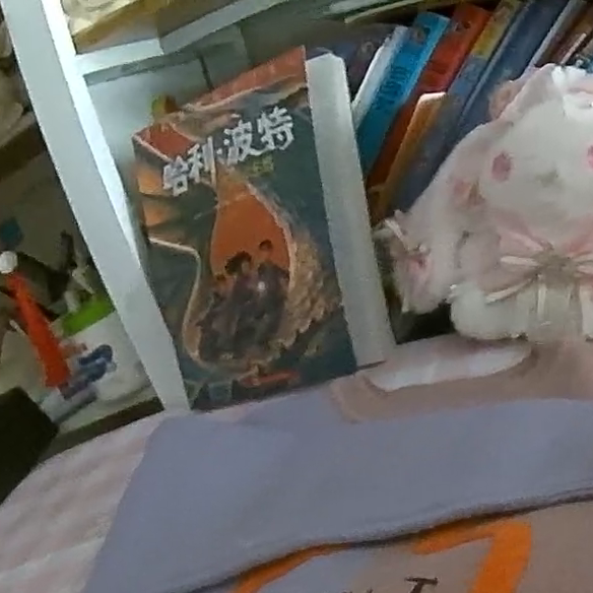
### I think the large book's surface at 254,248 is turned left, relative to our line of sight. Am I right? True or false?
True

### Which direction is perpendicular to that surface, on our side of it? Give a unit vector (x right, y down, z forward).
(-0.61, 0.16, -0.77)

